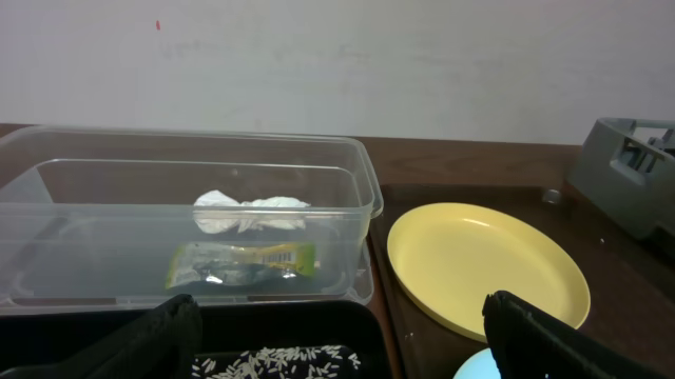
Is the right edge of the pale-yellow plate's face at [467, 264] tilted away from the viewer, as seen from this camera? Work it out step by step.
Normal (right, down, forward): (0.07, -0.83, -0.55)
Result: Yes.
